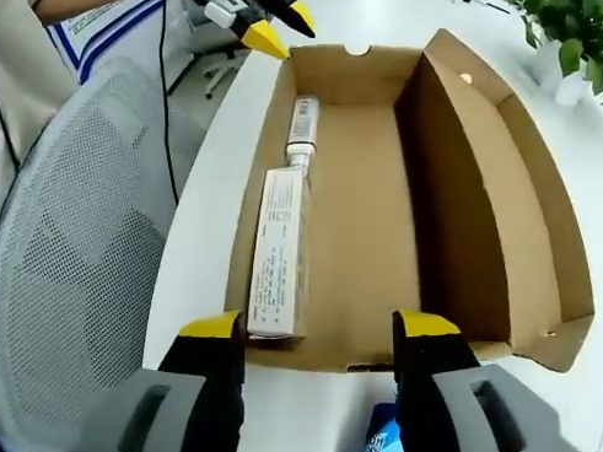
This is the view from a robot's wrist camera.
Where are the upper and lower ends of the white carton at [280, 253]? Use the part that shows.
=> [288, 167] and [274, 339]
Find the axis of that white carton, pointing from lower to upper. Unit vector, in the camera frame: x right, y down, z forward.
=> [0.05, -0.91, 0.42]
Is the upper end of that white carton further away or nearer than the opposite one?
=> further away
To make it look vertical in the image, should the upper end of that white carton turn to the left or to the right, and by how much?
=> turn it left by 5°
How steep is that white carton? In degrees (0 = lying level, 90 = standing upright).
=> 0°
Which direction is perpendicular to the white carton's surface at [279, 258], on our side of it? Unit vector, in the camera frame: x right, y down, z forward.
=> [-0.07, -0.43, -0.90]
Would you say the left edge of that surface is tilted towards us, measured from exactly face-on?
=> no
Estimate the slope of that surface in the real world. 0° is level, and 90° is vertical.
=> 3°
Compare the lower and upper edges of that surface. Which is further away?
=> upper
